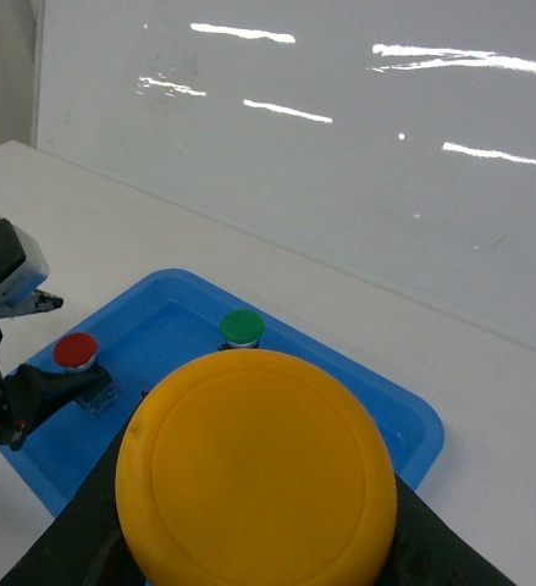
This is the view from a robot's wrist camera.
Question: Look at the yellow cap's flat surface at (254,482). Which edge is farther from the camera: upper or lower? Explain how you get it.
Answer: Normal (right, down, forward): x=0.17, y=-0.51, z=-0.84
Result: upper

